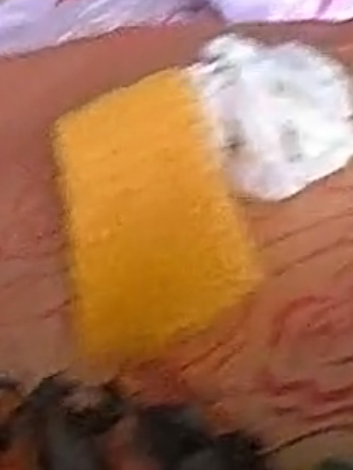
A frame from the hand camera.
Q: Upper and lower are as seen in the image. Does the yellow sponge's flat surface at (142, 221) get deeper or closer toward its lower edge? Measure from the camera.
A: closer
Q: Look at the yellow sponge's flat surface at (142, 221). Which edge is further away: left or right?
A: left
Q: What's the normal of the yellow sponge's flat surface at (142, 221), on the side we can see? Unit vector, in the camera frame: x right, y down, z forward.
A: x=-0.39, y=-0.17, z=-0.91
